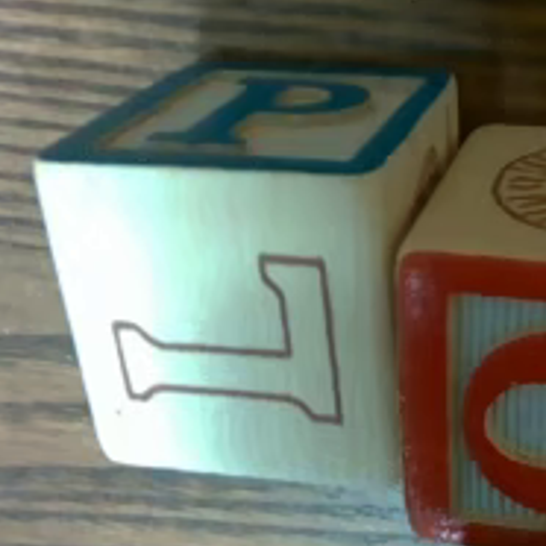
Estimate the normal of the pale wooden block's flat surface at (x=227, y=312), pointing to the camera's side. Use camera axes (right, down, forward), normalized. [-0.36, 0.43, -0.83]
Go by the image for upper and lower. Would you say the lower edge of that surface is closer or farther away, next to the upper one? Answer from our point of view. Farther away.
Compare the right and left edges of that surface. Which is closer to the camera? Right.
